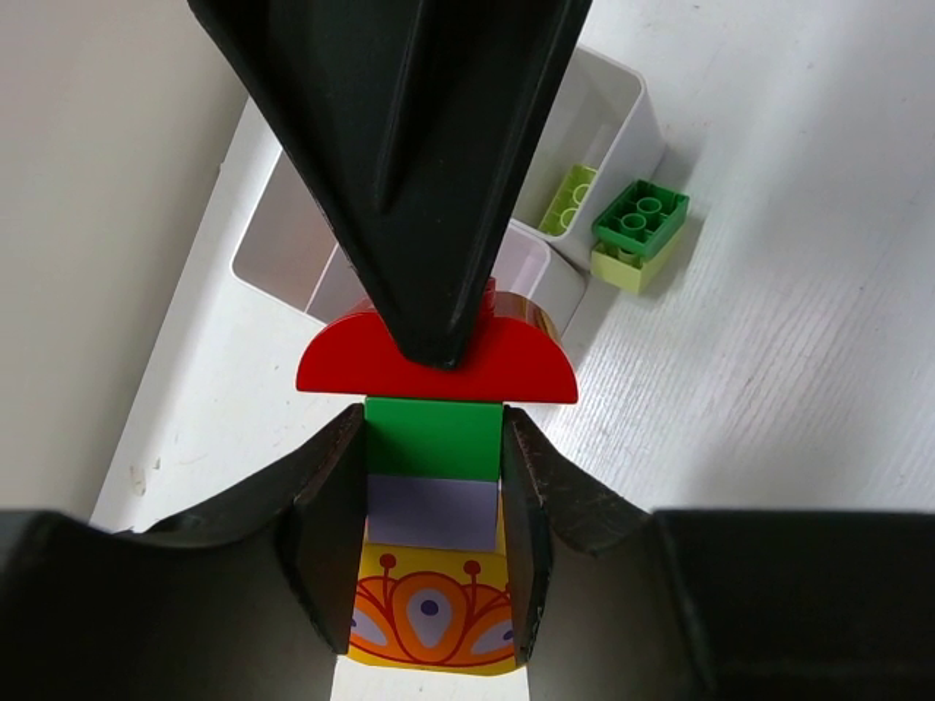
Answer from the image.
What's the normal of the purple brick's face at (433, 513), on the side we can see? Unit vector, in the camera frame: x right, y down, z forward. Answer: [-0.03, 0.17, -0.98]
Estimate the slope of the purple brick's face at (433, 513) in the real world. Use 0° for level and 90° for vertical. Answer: 31°
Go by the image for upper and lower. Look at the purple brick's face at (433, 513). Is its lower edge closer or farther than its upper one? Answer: farther
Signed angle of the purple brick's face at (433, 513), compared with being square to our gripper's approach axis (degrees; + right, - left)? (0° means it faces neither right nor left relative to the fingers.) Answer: -3
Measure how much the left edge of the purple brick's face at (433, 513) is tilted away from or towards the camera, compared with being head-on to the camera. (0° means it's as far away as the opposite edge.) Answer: away by 6°
